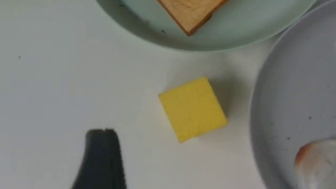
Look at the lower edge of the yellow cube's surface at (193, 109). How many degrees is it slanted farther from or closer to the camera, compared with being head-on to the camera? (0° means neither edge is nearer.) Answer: closer by 1 degree
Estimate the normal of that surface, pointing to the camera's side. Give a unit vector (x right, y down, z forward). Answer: [-0.04, -0.05, -1.00]
